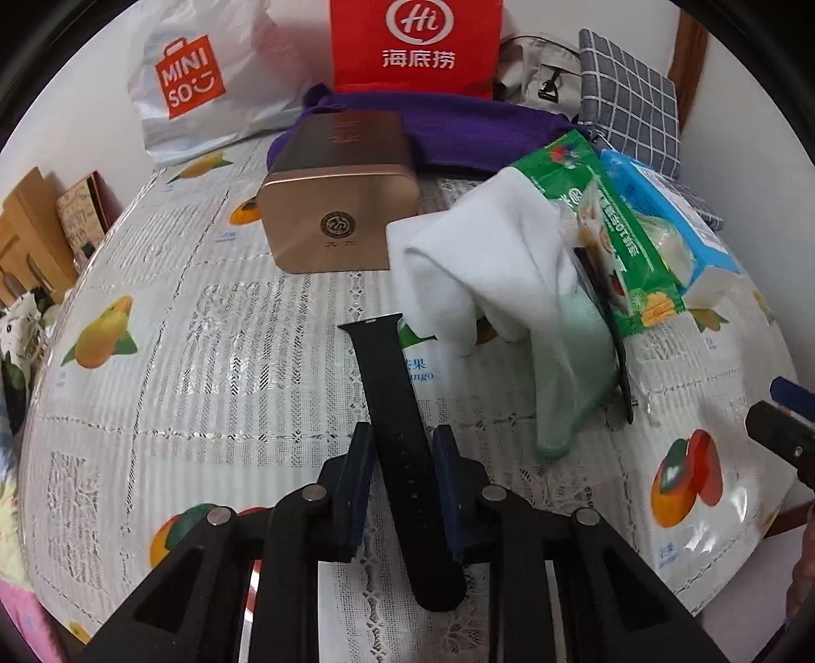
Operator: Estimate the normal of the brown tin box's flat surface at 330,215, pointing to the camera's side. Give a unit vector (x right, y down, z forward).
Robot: [0.08, 0.79, -0.61]
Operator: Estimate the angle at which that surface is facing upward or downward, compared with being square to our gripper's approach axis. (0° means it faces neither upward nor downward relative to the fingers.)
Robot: 41 degrees downward
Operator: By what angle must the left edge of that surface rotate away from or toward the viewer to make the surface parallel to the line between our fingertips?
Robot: turn it 4 degrees away from the viewer
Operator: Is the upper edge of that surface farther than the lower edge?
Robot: no
